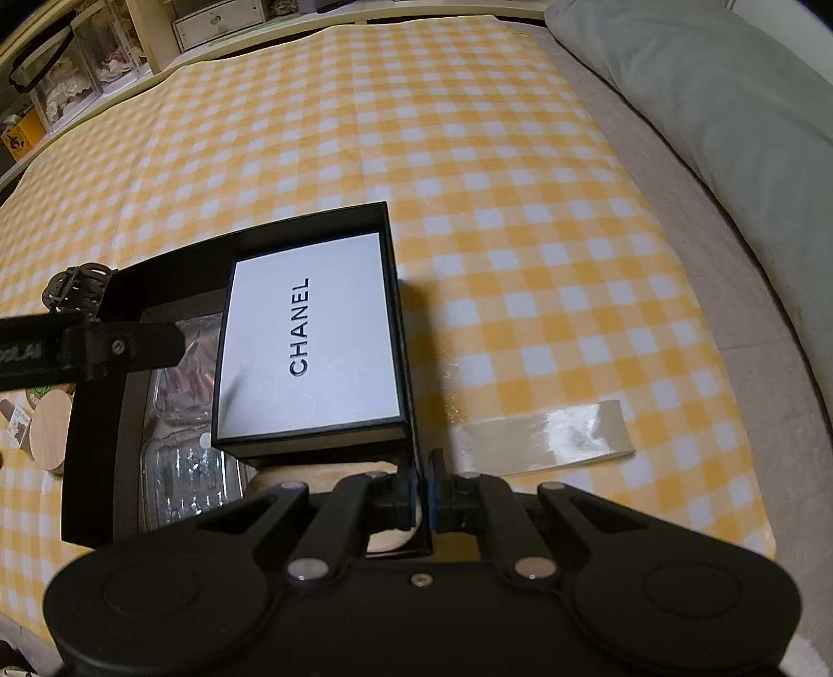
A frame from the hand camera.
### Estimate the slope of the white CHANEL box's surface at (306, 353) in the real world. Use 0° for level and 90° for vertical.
4°

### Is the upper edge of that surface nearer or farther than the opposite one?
Farther

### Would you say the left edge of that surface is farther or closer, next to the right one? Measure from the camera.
Farther

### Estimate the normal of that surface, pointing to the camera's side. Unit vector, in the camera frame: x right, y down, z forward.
x=-0.07, y=-0.48, z=-0.88

